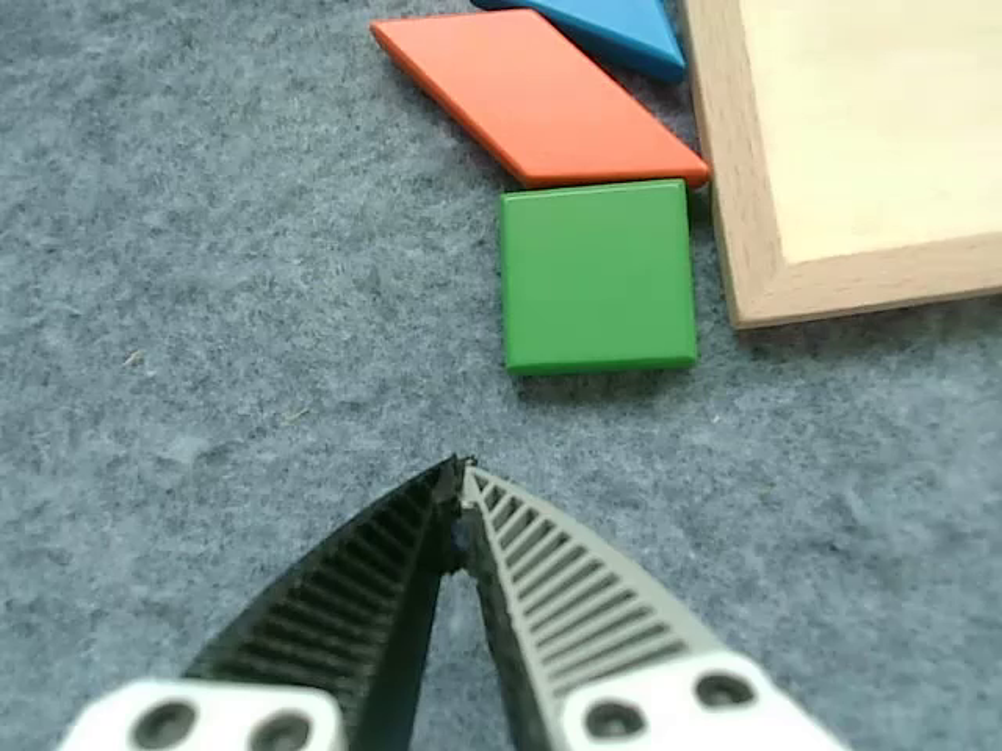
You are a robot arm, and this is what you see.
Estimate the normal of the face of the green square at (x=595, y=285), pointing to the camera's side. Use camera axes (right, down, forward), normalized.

(-0.16, -0.11, -0.98)

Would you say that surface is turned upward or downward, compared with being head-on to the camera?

upward

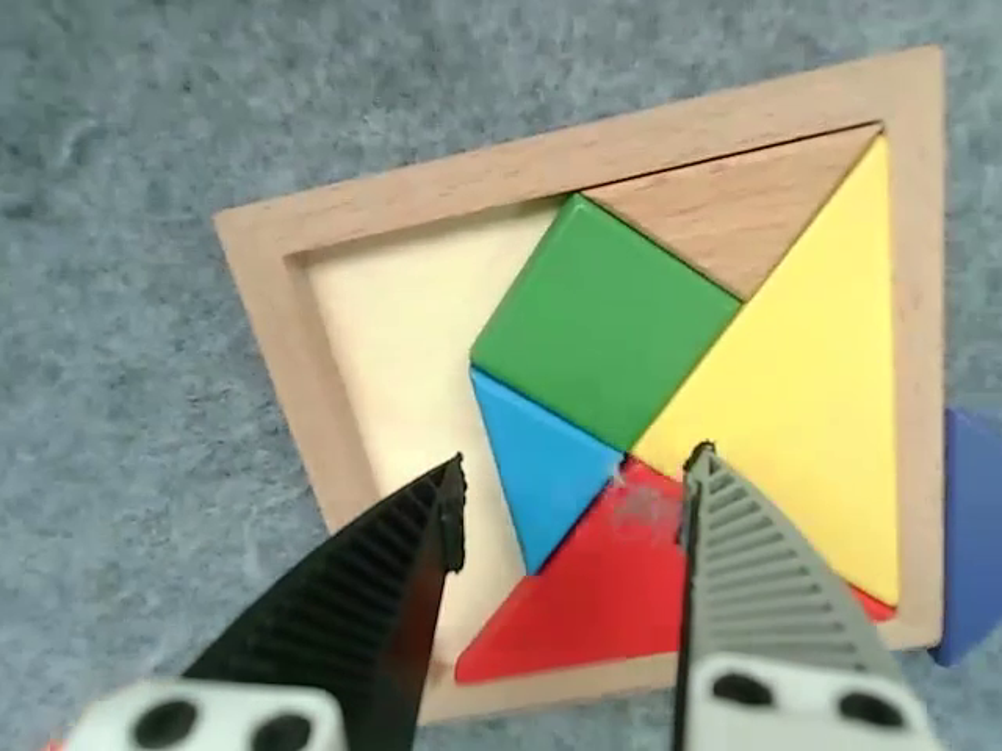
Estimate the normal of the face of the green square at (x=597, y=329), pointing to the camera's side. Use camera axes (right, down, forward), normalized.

(-0.03, 0.36, -0.93)

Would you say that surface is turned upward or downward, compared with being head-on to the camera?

downward

